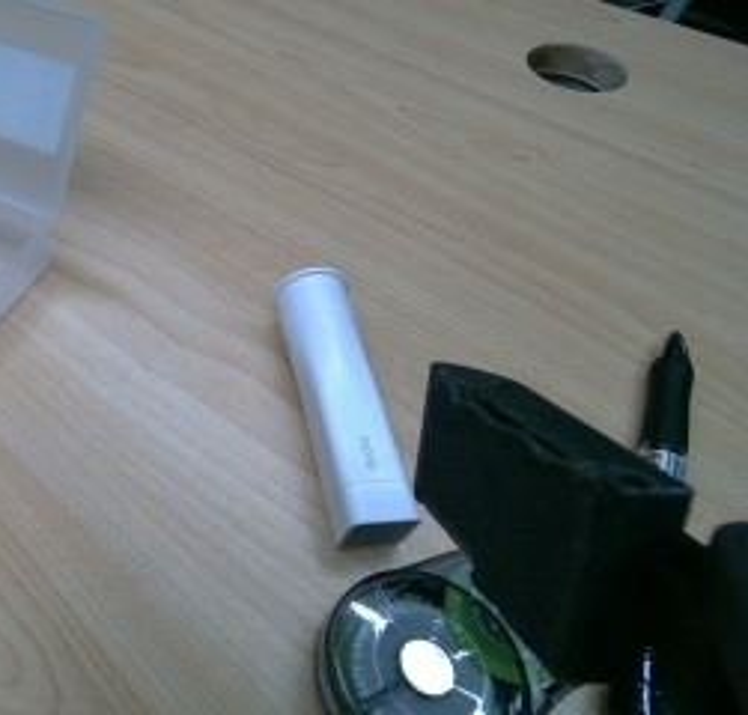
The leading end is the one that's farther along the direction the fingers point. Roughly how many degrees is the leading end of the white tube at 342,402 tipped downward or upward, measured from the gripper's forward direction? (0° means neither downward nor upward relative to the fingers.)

37° upward.

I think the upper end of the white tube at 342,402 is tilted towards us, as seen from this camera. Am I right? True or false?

False.

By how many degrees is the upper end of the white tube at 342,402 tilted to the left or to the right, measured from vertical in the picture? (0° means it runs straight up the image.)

16° to the left.

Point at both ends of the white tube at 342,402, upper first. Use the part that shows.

303,269 and 383,544

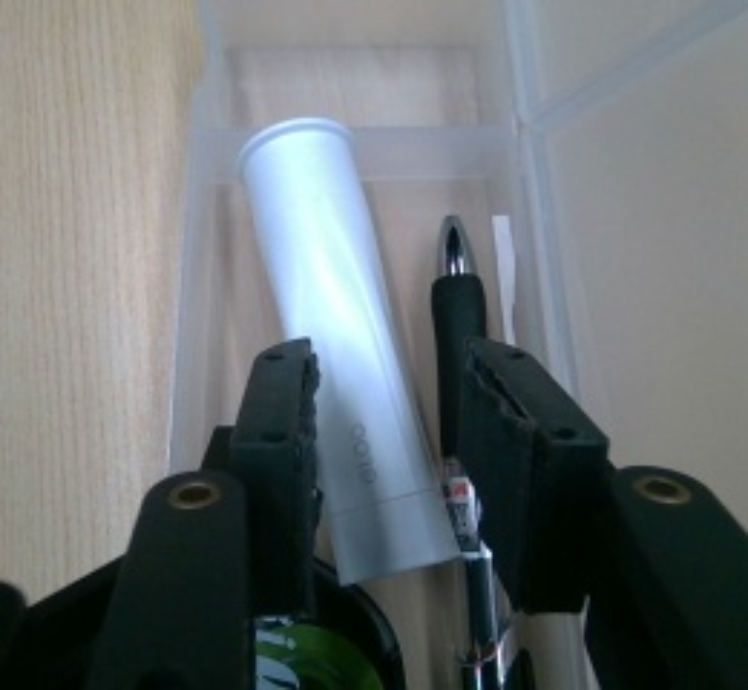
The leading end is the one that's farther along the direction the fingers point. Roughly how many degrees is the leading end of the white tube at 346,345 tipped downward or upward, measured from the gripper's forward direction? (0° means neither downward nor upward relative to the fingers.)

61° upward.

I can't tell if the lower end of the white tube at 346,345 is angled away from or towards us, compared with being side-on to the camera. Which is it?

Towards us.

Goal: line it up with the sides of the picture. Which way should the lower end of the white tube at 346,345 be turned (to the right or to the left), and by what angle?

Turn it 15° to the left.

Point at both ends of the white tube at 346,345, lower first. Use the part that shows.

404,570 and 288,122

